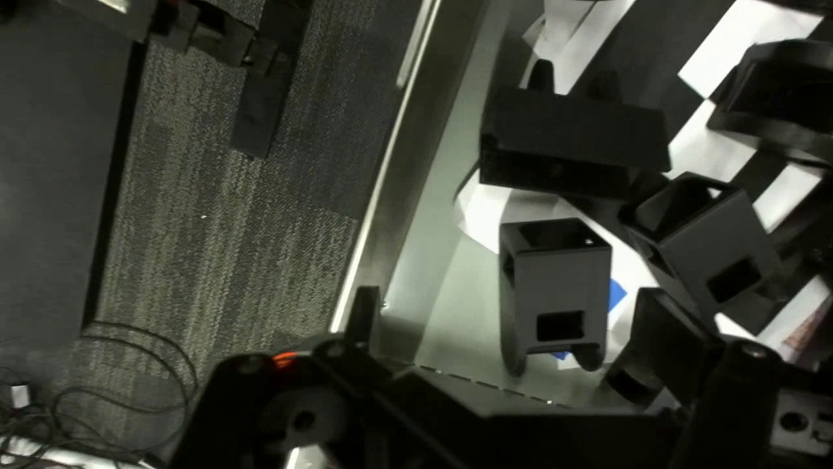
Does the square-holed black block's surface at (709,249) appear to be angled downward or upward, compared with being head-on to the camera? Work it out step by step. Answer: Normal (right, down, forward): (0.03, 0.29, -0.96)
Result: downward
